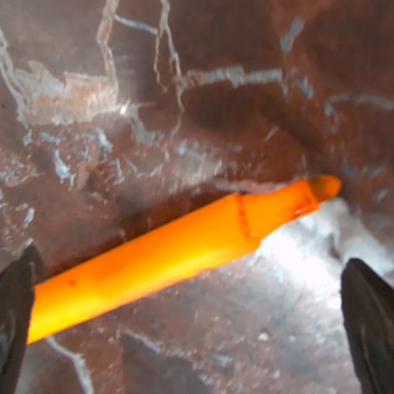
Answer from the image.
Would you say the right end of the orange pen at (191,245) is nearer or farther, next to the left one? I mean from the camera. Nearer
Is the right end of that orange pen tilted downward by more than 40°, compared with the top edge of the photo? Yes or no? No
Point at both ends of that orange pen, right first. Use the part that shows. (339,181) and (25,318)
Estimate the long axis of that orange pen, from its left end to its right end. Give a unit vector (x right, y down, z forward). [0.85, -0.37, -0.38]
